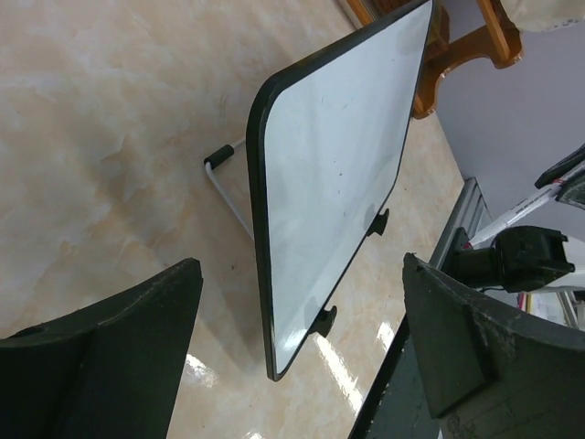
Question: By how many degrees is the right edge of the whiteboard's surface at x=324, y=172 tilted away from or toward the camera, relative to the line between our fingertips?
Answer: away by 62 deg

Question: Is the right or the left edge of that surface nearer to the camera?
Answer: left

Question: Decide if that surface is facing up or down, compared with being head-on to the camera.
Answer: down

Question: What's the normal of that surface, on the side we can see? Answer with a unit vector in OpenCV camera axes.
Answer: (0.88, 0.31, -0.37)

